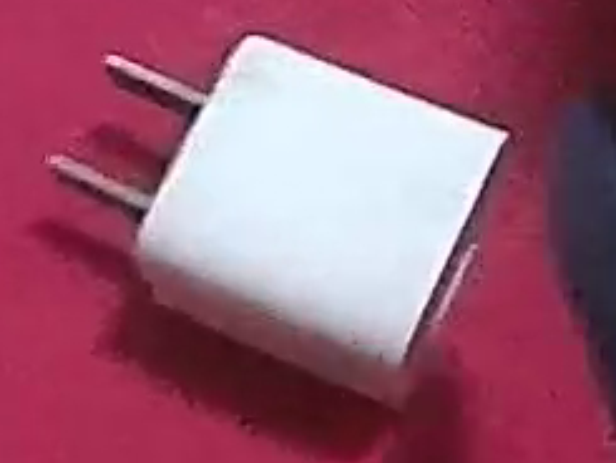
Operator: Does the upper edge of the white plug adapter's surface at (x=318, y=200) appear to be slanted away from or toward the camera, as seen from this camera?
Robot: away
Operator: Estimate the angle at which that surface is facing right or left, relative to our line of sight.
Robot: 0 degrees
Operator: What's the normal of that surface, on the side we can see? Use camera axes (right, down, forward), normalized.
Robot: x=-0.01, y=-0.27, z=-0.96
